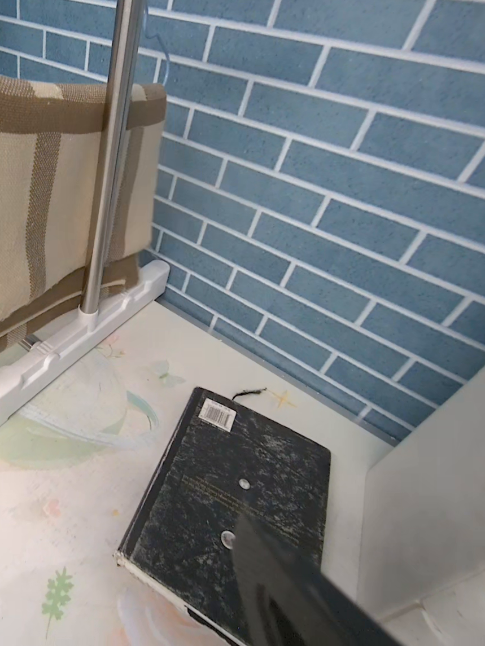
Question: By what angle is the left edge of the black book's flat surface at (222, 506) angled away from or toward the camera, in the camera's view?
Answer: Toward by 24 degrees.

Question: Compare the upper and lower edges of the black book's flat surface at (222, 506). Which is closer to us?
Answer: Lower.

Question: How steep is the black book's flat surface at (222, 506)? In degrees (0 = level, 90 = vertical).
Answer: 0 degrees.

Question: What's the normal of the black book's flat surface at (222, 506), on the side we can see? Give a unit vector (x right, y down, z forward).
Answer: x=0.35, y=-0.75, z=-0.56

